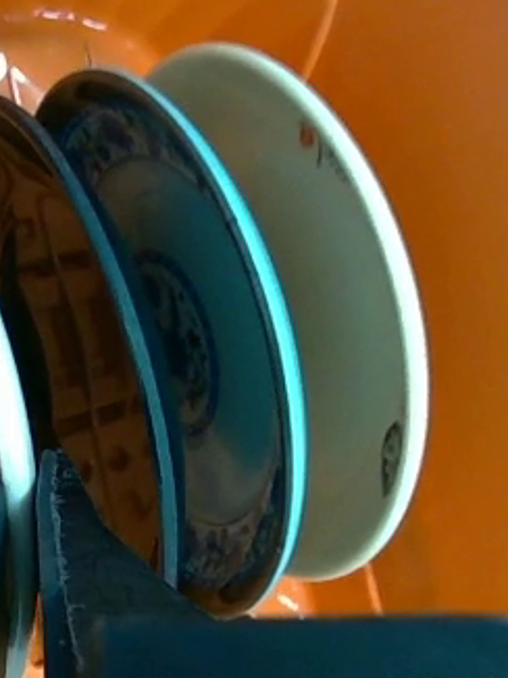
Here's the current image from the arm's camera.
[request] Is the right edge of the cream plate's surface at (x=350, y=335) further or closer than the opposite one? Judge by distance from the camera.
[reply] closer
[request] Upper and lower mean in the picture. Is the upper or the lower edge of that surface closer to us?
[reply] upper
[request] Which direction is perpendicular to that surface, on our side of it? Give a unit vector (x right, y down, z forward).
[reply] x=-0.84, y=0.21, z=-0.50
